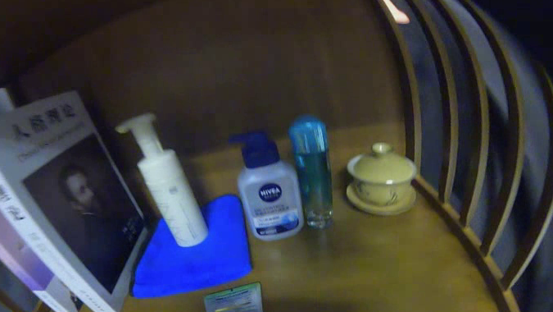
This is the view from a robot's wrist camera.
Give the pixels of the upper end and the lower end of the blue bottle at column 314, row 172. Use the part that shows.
column 305, row 116 and column 318, row 228
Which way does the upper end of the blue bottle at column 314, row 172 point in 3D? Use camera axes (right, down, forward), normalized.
x=-0.16, y=-0.93, z=-0.33
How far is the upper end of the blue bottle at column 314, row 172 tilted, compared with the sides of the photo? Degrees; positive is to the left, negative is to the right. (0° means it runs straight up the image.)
7
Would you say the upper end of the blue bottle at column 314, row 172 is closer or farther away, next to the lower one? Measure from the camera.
closer
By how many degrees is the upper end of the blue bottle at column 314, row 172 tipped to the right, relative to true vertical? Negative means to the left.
2
